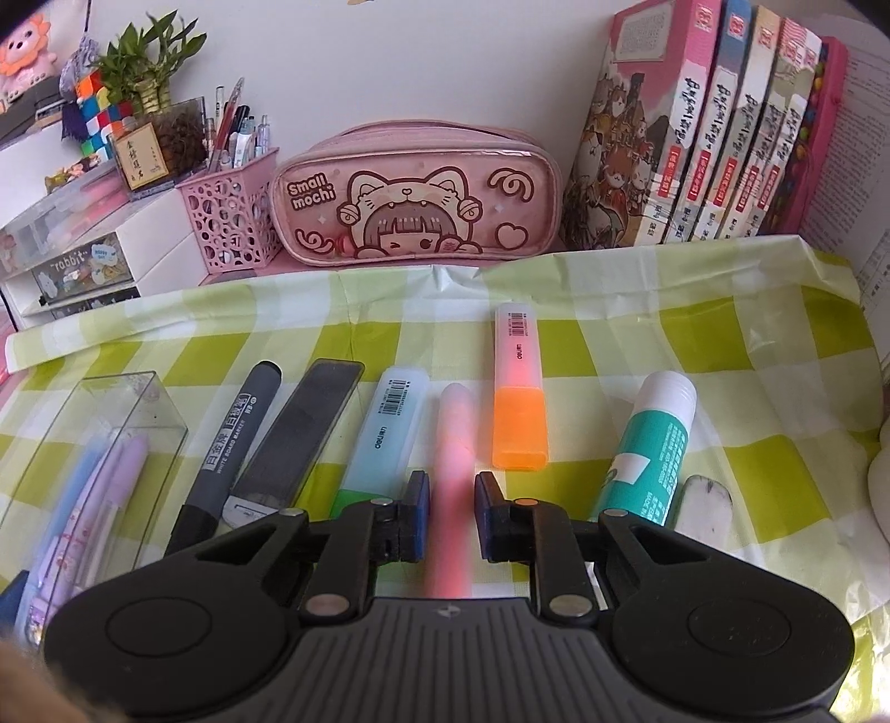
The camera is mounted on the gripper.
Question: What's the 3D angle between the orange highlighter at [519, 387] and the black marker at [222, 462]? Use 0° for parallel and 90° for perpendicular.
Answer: 1 deg.

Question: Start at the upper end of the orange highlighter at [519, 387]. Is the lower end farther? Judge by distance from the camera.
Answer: Nope.

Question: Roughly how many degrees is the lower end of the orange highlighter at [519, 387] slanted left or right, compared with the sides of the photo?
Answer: 2 deg right.

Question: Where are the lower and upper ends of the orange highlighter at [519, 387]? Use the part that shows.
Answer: [521, 470] and [515, 303]

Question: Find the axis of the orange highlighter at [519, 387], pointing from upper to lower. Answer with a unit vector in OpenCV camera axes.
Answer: x=-0.10, y=0.66, z=-0.75

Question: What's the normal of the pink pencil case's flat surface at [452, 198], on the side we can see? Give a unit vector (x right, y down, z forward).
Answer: x=0.04, y=0.60, z=-0.80

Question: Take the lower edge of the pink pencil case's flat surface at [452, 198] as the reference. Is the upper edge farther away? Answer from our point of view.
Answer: Nope.

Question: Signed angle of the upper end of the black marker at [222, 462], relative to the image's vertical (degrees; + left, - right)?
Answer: -24

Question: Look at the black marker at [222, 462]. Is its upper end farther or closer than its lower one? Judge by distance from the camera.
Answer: Farther.

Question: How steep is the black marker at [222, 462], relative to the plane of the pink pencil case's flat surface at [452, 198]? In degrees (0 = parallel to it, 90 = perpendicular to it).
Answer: 82 deg.

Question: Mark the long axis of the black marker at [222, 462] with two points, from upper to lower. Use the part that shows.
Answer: [272, 362] and [181, 564]

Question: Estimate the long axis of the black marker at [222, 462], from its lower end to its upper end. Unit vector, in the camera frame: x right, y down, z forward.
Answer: x=0.08, y=-0.66, z=0.75

